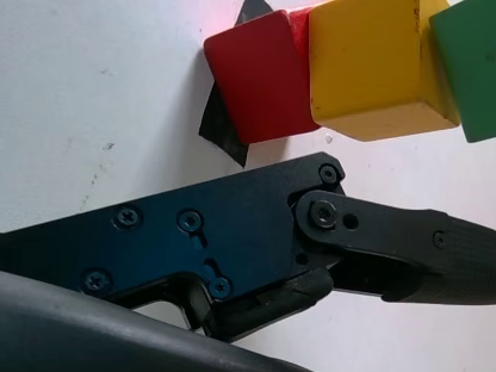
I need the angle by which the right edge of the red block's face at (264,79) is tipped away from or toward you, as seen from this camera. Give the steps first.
Normal (right, down, forward): [-0.60, 0.40, -0.69]
Result: 37° toward
